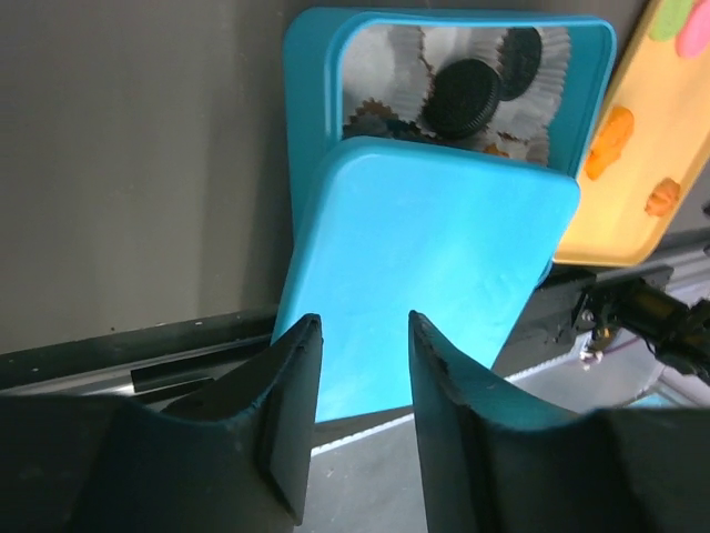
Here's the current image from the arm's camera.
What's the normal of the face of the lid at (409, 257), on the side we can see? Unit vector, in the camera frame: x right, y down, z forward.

x=0.43, y=0.54, z=-0.72

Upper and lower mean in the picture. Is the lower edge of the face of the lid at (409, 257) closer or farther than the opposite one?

Farther.

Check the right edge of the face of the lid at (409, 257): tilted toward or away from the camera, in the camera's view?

Away.

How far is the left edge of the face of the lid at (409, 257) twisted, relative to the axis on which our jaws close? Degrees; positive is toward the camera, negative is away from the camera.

27

